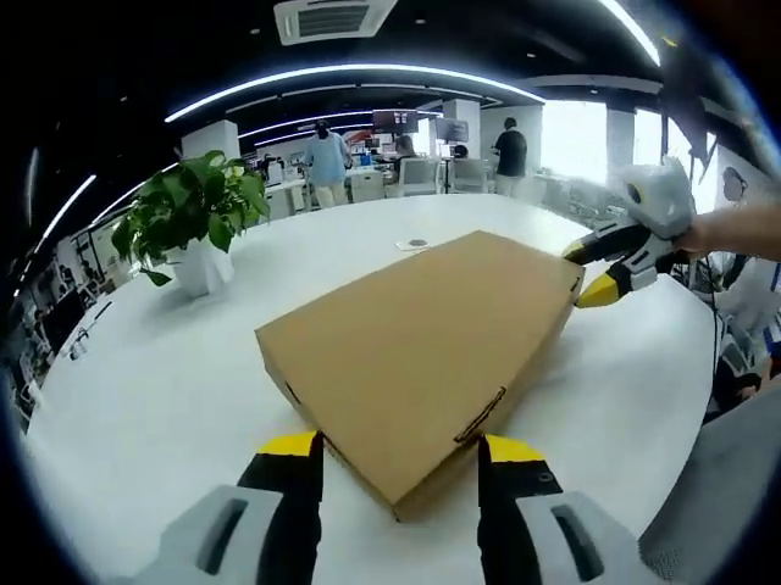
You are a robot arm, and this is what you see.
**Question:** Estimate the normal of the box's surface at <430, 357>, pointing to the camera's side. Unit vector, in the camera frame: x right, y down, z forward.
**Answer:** (-0.05, -0.85, -0.53)

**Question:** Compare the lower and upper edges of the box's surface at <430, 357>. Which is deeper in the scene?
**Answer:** Upper.

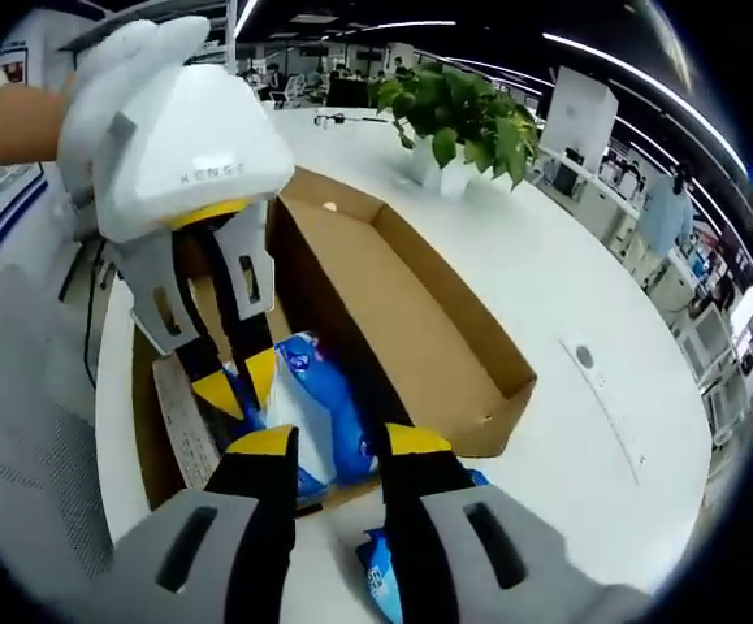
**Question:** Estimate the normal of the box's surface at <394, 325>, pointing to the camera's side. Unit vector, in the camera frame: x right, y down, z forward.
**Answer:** (0.57, -0.69, -0.46)

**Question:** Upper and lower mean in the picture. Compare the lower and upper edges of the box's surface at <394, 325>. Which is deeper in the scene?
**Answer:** Upper.

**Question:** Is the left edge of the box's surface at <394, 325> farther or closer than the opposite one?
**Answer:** Closer.

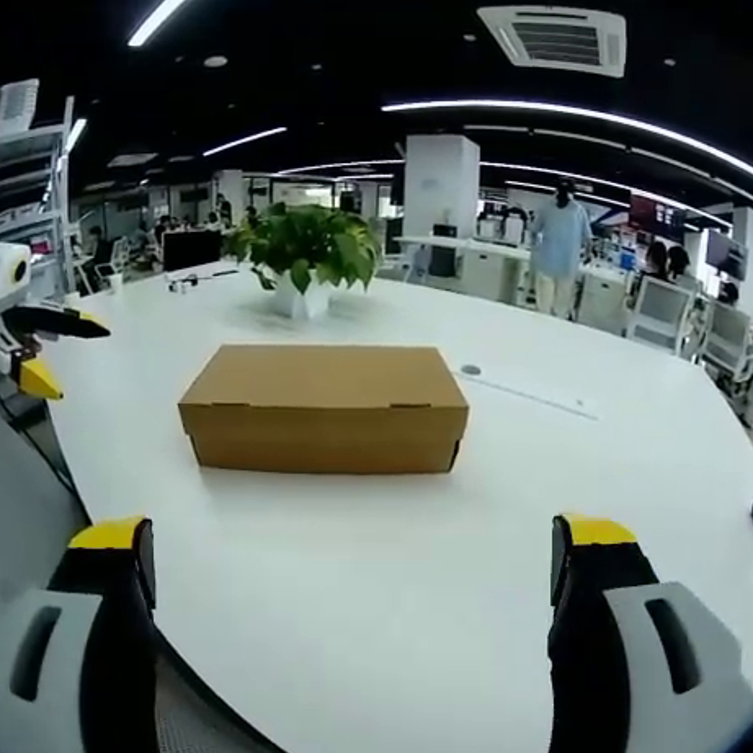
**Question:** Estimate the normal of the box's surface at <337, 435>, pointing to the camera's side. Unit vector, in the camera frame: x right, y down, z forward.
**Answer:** (0.06, 0.50, -0.86)

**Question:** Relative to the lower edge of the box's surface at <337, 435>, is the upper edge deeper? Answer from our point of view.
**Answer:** No.

